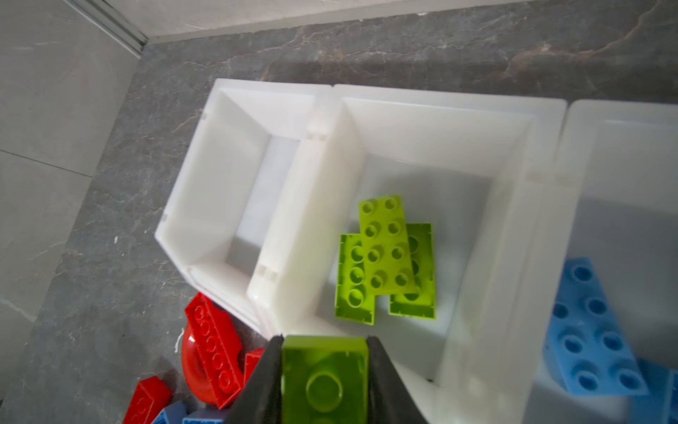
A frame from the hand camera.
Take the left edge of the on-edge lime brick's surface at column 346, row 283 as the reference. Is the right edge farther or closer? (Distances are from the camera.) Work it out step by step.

Normal (right, down, forward): [-0.29, -0.26, -0.92]
Result: Closer.

